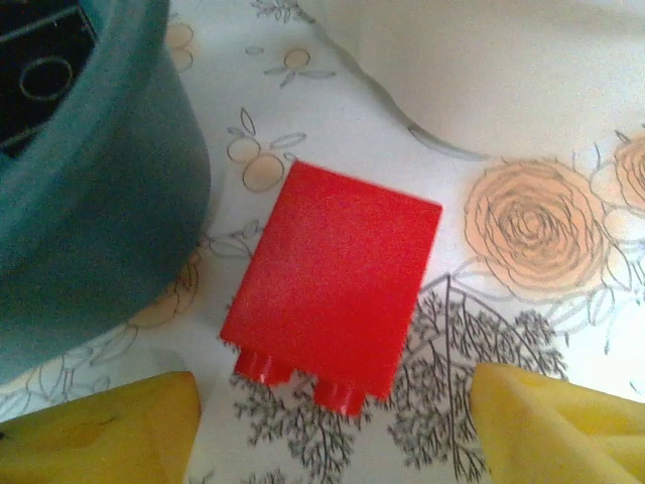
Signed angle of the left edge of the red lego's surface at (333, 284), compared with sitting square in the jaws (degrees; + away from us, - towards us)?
1

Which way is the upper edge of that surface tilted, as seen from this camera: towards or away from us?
away from us

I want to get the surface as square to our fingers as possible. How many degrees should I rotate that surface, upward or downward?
turn it 43° downward

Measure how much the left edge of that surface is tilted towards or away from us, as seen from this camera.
0°

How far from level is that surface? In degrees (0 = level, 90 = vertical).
1°

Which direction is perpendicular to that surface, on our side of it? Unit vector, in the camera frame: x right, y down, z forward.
(-0.03, -0.30, -0.95)

